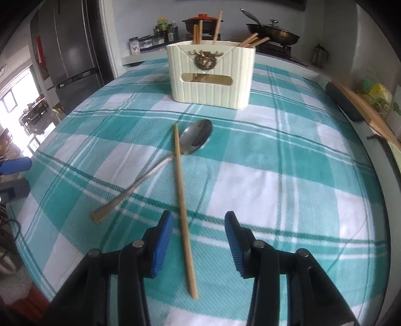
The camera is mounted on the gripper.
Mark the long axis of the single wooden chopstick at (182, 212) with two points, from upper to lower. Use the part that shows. (175, 124) and (194, 299)
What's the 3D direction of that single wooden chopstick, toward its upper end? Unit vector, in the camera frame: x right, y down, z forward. [-0.15, -0.76, 0.63]
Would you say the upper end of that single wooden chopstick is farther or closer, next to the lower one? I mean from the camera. Farther.
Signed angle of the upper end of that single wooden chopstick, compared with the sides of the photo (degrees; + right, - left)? -6
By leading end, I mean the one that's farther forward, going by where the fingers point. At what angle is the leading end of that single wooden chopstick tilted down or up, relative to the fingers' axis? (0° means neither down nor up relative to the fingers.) 39° up.
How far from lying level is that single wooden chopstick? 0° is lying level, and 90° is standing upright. 1°.
